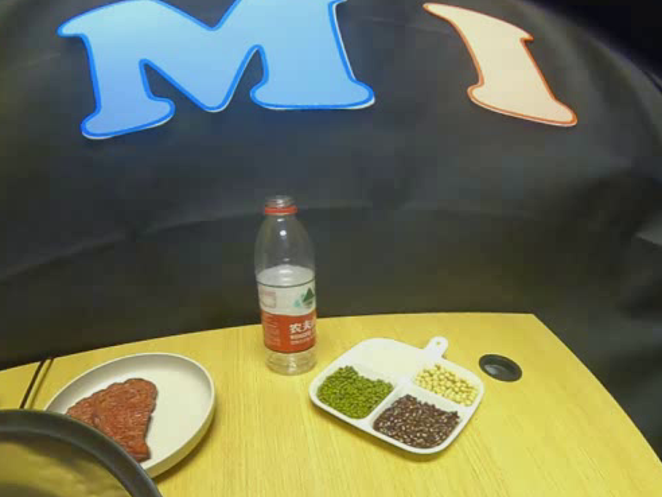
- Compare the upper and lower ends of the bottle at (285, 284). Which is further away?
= the lower end
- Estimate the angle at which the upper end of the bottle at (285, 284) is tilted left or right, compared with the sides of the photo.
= 5° left
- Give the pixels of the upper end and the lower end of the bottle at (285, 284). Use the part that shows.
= (277, 195) and (292, 373)
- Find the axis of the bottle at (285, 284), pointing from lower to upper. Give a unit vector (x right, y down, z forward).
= x=-0.02, y=-0.99, z=-0.12
